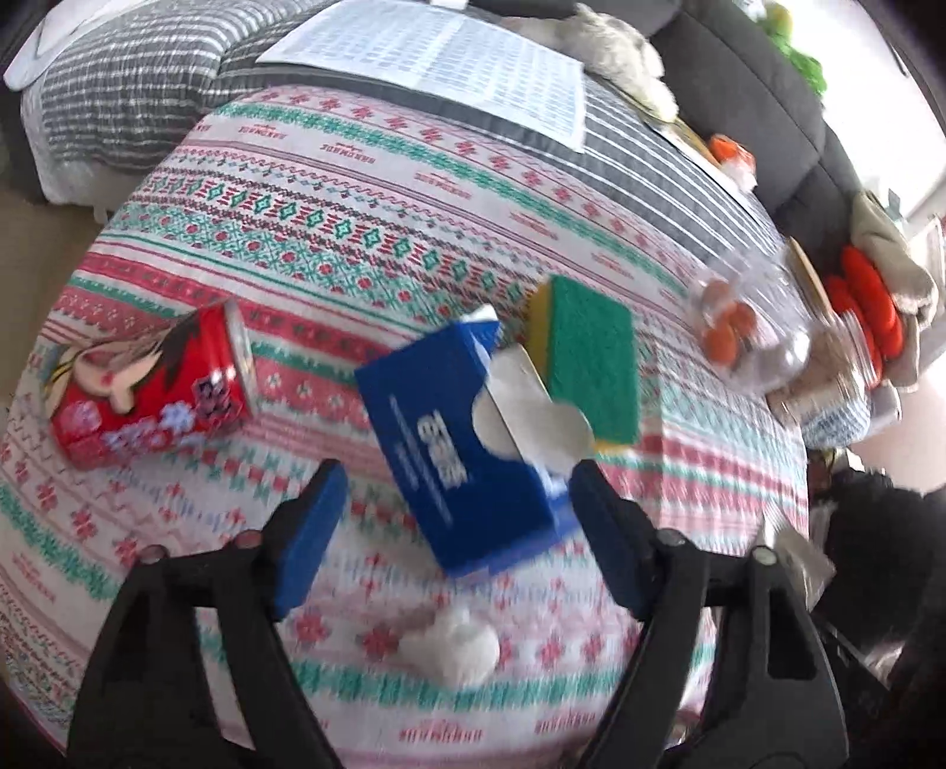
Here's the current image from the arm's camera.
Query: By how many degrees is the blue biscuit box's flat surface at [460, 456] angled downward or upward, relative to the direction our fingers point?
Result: Upward by 26°.
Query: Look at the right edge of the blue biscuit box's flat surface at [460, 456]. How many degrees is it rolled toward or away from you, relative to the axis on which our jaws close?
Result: Toward me by 10°.
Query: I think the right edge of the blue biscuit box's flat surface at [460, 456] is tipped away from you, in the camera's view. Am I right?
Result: No.
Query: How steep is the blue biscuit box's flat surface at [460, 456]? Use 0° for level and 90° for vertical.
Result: 31°.
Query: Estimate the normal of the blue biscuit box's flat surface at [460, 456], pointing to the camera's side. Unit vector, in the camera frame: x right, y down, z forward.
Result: [-0.11, -0.15, -0.98]
